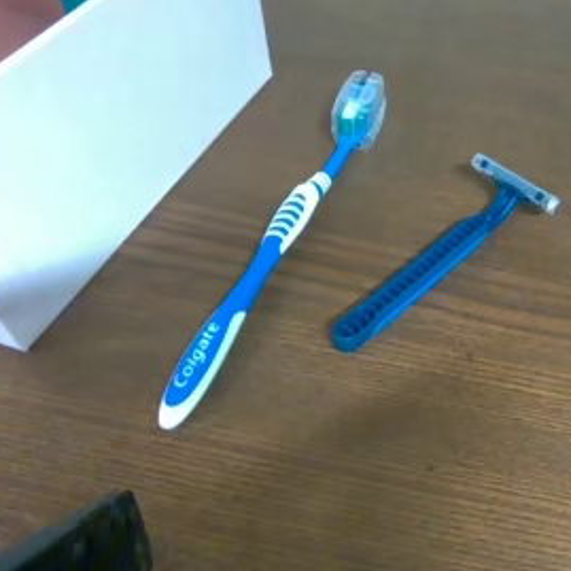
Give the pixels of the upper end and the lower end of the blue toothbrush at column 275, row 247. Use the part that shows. column 386, row 80 and column 157, row 425
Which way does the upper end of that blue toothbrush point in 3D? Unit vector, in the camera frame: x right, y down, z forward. [0.43, -0.72, 0.54]
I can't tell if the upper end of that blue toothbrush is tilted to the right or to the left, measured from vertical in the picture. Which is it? to the right
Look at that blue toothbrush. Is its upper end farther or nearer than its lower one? farther
